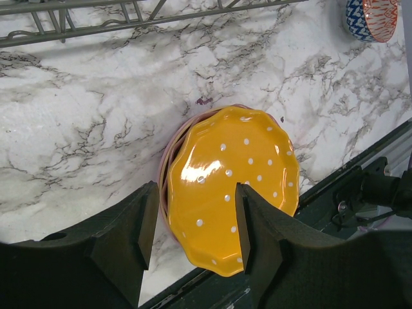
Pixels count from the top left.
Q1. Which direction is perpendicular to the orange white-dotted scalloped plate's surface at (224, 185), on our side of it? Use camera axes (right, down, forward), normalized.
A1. x=0.53, y=0.04, z=-0.85

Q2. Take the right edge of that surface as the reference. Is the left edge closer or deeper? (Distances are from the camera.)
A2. Closer.

